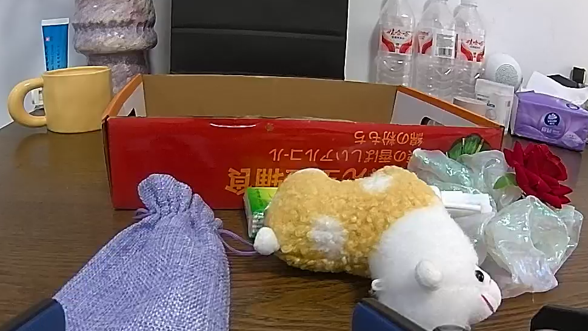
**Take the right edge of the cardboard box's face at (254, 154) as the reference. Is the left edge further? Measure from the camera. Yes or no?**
No.

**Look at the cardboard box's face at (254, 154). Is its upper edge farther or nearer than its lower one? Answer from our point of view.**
Nearer.

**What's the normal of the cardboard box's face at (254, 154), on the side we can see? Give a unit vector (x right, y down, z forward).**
(0.21, 0.36, -0.91)

